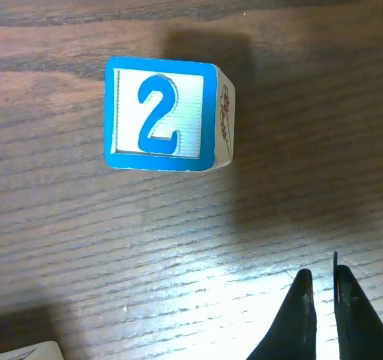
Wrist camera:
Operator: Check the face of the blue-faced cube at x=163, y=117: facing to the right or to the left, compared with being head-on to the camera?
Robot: left
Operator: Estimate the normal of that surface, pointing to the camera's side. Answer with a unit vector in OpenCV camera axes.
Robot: [-0.29, 0.09, -0.95]
